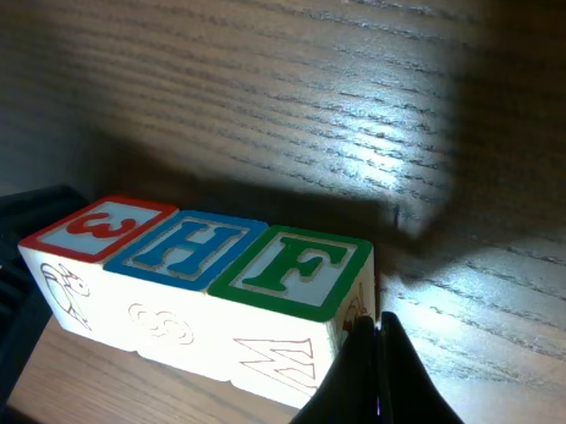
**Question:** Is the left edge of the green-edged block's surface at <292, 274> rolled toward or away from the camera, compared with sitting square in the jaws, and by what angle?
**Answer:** 3° away

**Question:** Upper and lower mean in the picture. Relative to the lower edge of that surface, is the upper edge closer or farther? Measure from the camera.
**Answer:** farther

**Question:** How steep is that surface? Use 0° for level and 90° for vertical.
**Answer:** 82°

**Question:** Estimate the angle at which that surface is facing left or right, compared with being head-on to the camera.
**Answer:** 13° left

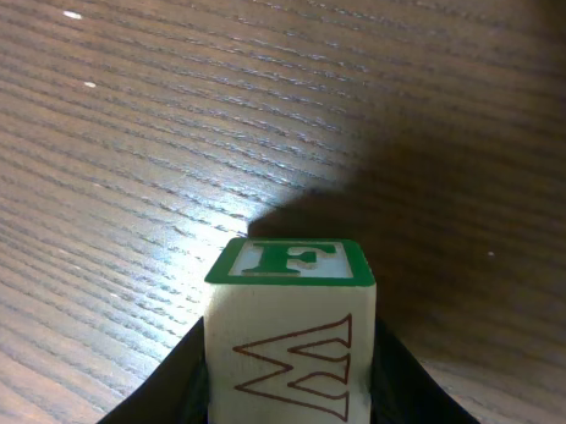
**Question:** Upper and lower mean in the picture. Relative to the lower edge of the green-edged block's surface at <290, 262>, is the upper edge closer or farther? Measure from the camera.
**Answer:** farther

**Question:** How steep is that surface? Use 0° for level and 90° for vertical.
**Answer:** 86°

